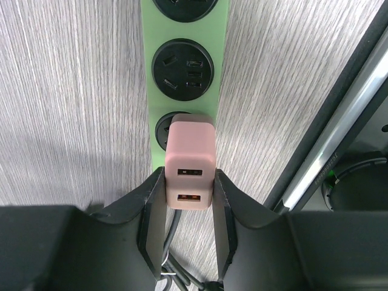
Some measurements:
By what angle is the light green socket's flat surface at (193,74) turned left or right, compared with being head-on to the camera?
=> 7 degrees left
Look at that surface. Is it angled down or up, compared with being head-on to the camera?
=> down
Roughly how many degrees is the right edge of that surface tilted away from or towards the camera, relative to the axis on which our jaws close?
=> 6 degrees towards the camera
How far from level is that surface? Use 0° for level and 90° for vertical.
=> 5 degrees
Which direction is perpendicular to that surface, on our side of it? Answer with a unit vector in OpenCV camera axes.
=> [-0.11, 0.52, -0.84]
